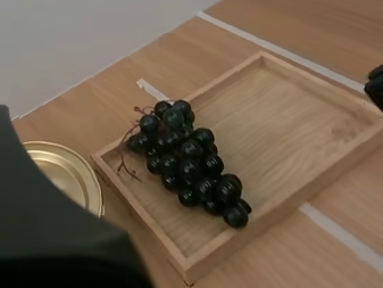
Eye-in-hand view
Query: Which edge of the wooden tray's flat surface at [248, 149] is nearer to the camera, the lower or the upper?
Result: The lower edge
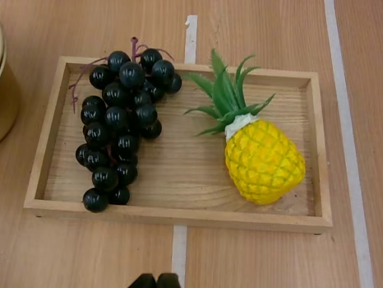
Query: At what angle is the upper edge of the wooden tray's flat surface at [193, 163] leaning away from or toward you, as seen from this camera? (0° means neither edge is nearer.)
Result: 24 degrees away from me
